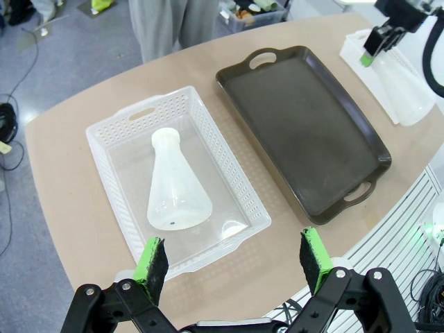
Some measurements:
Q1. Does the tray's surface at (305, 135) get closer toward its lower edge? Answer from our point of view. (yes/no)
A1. yes

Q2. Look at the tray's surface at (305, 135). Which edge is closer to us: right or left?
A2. left

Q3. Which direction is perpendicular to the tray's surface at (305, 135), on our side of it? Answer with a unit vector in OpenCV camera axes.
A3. (0.11, -0.33, -0.94)

